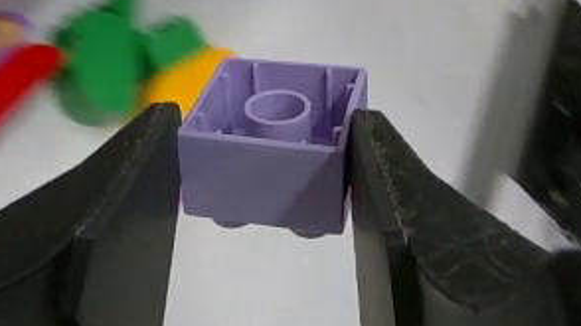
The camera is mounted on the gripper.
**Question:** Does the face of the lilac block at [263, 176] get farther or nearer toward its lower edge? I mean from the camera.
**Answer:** farther

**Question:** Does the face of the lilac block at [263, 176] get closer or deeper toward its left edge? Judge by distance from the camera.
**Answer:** deeper

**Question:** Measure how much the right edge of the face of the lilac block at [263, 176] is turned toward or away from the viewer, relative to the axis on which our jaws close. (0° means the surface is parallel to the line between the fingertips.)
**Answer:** toward by 11 degrees

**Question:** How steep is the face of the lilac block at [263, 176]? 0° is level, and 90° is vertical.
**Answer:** 65 degrees

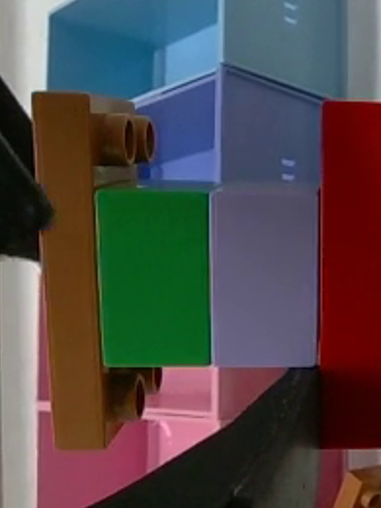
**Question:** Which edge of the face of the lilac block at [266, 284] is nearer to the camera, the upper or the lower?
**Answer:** upper

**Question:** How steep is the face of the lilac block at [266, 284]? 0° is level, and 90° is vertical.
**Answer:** 48 degrees

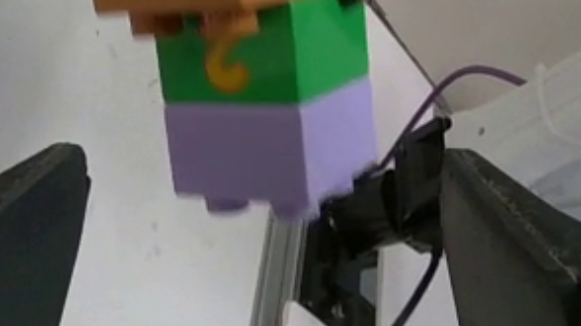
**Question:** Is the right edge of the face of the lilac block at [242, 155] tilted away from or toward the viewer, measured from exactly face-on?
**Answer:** toward

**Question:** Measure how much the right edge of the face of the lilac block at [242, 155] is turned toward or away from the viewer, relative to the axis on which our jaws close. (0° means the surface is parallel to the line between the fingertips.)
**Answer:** toward by 26 degrees

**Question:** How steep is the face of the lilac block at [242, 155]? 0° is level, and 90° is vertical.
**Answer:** 90 degrees

